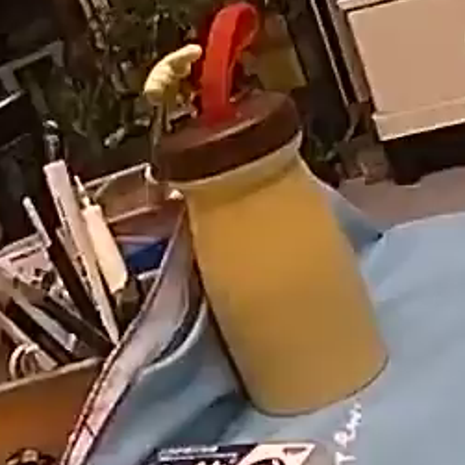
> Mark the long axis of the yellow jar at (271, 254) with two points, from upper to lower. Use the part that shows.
(215, 105) and (328, 404)
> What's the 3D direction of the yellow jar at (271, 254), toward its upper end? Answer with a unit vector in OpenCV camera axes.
[-0.36, -0.89, -0.28]
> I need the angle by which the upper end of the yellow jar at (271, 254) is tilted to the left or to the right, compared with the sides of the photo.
left by 21°
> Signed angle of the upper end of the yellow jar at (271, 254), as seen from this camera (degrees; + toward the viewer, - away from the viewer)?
18
